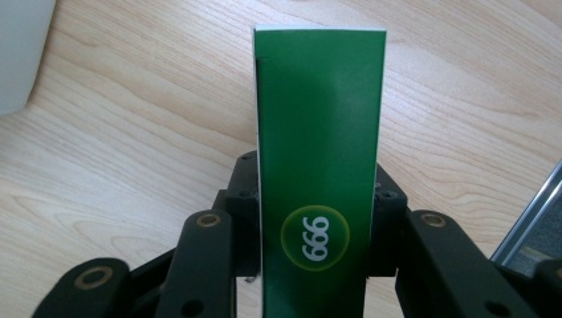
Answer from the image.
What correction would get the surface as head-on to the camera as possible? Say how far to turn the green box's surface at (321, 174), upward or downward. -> turn it up by 18 degrees
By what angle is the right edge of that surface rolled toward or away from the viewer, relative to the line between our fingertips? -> 0 degrees
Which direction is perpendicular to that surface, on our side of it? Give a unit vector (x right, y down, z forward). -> x=0.00, y=0.26, z=-0.96
